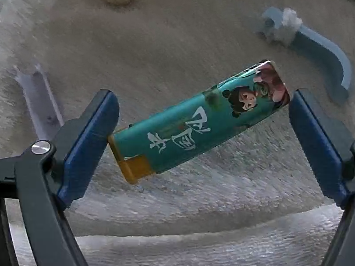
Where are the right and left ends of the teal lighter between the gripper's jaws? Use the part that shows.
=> [280, 75] and [118, 164]
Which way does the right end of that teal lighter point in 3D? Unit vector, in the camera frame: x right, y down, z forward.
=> x=0.88, y=-0.48, z=-0.01
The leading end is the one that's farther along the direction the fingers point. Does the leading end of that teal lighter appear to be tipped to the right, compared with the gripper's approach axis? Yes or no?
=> yes
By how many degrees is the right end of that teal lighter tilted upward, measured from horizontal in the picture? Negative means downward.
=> 29
